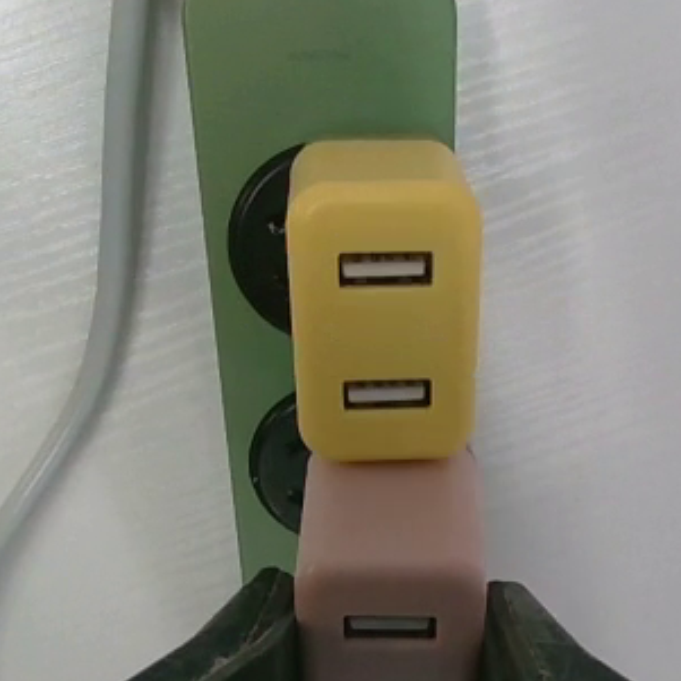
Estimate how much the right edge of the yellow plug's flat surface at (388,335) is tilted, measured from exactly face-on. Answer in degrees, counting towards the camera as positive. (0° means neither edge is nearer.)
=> -3
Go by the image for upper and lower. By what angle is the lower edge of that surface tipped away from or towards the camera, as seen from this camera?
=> 20° away from the camera
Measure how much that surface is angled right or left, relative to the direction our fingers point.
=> 4° right
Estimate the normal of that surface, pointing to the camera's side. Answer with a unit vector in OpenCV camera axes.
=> [0.00, 0.34, -0.94]
